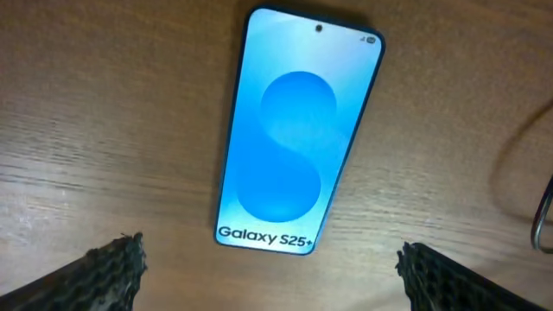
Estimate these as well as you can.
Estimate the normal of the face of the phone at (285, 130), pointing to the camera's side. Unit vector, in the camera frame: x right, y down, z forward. (0.03, 0.43, -0.90)
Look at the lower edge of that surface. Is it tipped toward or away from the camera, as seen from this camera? Away.
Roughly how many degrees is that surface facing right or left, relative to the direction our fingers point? Right by 2 degrees.
